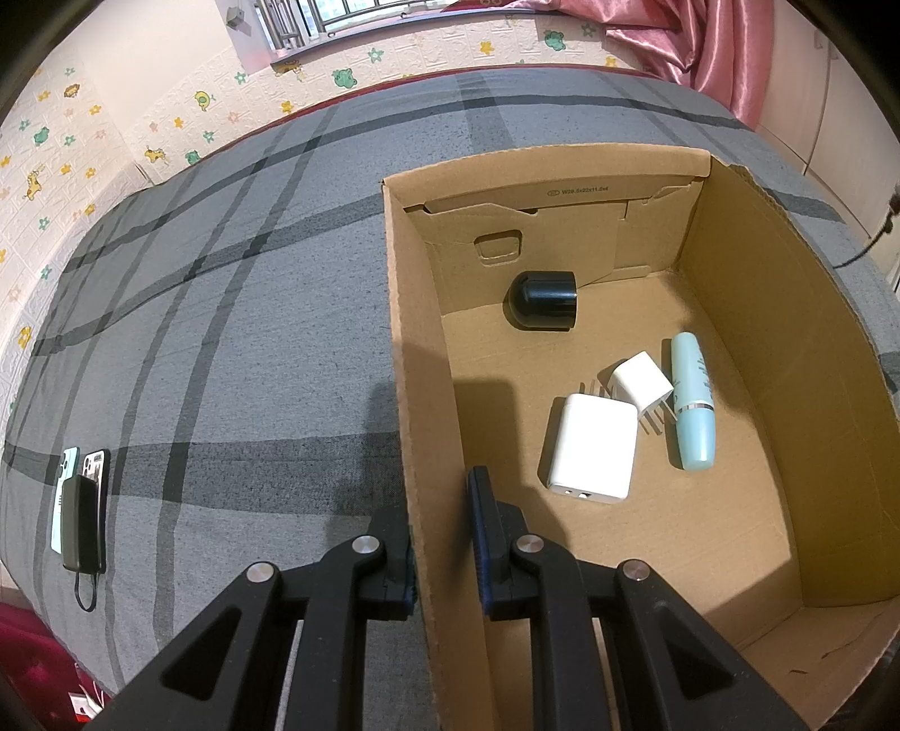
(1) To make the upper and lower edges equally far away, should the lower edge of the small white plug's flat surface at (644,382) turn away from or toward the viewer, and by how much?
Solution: turn it 28 degrees away from the viewer
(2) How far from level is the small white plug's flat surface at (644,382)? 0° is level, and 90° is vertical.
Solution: 4 degrees
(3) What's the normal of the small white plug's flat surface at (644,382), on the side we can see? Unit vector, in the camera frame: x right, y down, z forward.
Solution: x=-0.20, y=-0.49, z=-0.85
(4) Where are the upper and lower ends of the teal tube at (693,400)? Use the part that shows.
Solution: (681,332) and (698,470)
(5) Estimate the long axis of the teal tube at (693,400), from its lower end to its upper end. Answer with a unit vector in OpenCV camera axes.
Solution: x=0.14, y=-0.89, z=0.44
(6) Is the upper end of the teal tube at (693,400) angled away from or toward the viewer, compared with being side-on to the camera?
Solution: away from the viewer
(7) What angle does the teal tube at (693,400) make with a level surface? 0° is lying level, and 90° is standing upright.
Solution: 4 degrees
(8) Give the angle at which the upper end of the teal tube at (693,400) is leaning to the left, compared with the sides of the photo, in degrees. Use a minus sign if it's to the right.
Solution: 7
